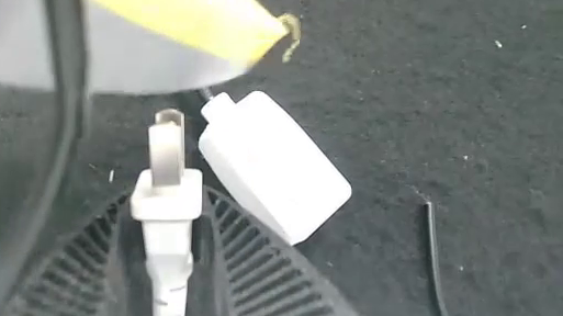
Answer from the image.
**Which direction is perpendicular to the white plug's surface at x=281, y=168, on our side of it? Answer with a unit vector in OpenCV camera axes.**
[0.34, -0.33, -0.88]

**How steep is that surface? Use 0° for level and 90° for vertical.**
2 deg.

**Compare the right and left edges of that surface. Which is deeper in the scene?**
The right edge.

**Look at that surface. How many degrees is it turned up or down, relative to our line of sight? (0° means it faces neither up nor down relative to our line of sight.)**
19 deg up.

